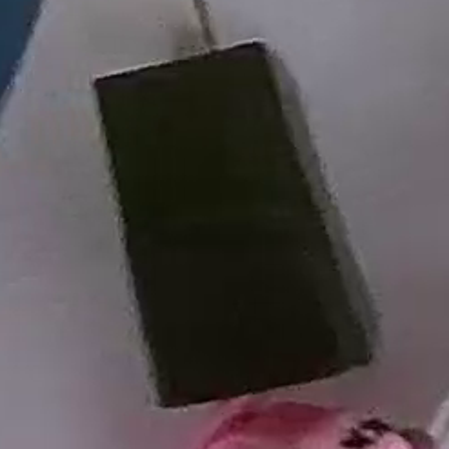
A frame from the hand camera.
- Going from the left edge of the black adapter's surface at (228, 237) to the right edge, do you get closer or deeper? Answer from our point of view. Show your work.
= Normal (right, down, forward): (-0.20, 0.03, -0.98)
Result: Closer
